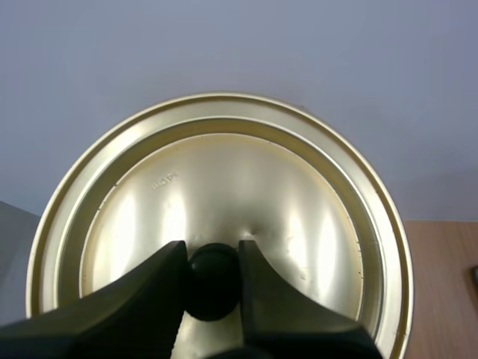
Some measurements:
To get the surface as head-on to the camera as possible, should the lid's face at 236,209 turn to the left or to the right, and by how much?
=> Turn it right by 3 degrees.
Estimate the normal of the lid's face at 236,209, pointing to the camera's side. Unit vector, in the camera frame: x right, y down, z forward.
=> [-0.04, -0.18, -0.98]
